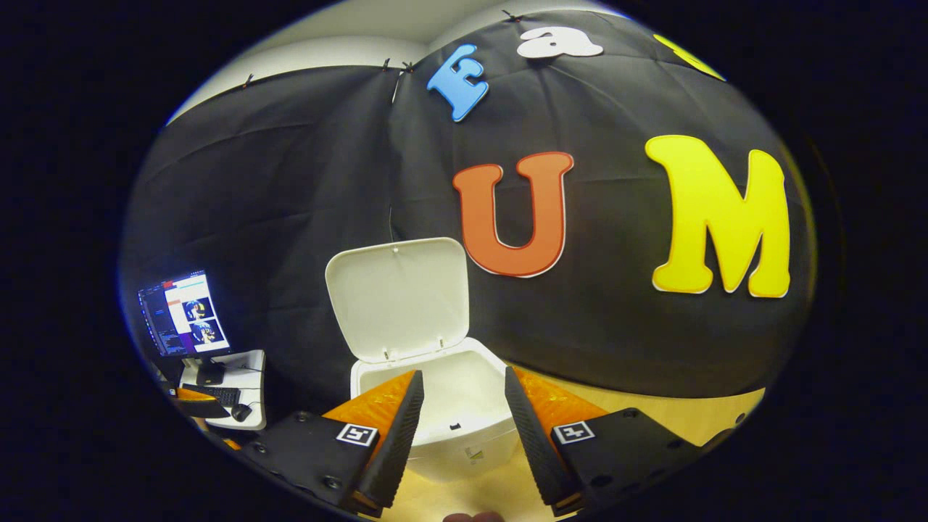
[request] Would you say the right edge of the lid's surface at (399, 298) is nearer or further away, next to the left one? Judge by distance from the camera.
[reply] Further away.
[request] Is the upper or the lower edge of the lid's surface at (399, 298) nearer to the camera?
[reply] The upper edge.
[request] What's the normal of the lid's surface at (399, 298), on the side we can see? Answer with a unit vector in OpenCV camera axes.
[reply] x=0.40, y=0.24, z=-0.88
